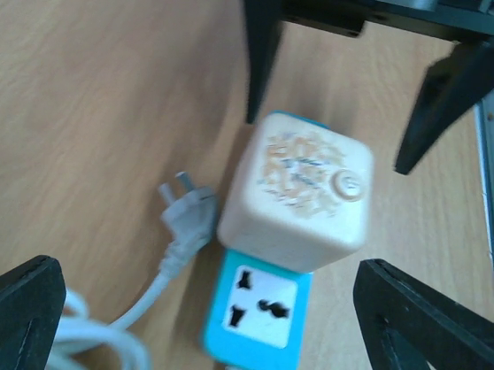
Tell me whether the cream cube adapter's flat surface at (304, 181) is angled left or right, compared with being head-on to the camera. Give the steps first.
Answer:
Normal (right, down, forward): x=0.23, y=-0.39, z=-0.89
Result: right
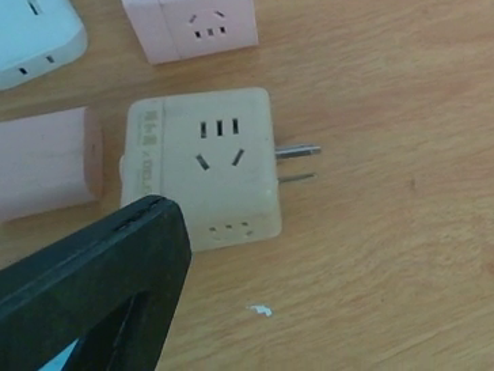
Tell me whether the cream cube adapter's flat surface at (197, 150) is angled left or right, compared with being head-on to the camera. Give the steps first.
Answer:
Normal (right, down, forward): x=-0.11, y=-0.32, z=-0.94
Result: left
